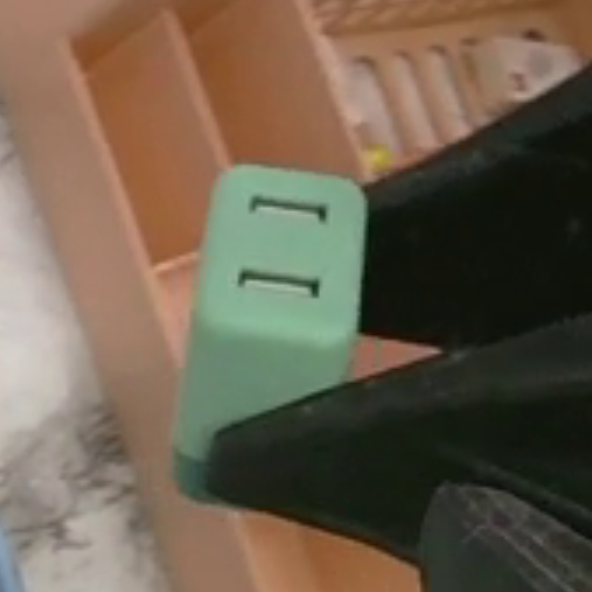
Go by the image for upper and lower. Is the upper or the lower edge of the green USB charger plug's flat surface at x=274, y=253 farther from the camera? upper
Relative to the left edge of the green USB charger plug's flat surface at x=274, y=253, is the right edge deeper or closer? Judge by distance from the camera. deeper
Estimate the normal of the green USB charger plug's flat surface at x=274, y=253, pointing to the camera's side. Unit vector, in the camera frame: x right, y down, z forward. [0.13, -0.69, -0.71]
